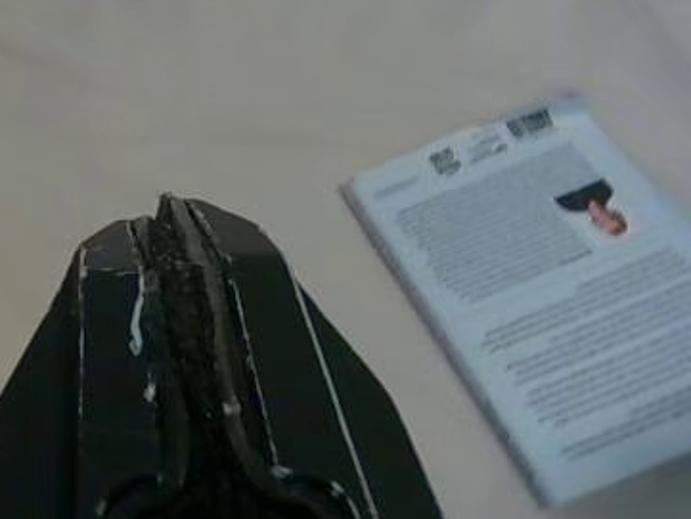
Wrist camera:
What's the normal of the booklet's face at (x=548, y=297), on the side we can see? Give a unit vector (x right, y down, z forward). (0.10, -0.46, -0.88)
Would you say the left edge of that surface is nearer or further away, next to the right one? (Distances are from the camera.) nearer
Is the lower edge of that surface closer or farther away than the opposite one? closer
